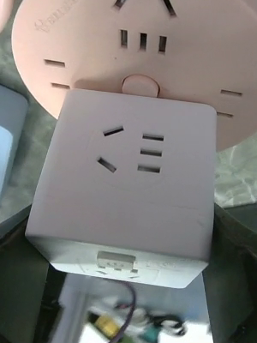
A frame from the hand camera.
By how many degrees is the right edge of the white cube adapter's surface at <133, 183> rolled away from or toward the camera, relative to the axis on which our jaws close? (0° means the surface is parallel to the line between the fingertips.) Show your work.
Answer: Normal (right, down, forward): (-0.01, -0.40, -0.92)
Line between the fingertips: (1.00, 0.00, -0.04)
Result: Away from the camera by 1 deg.
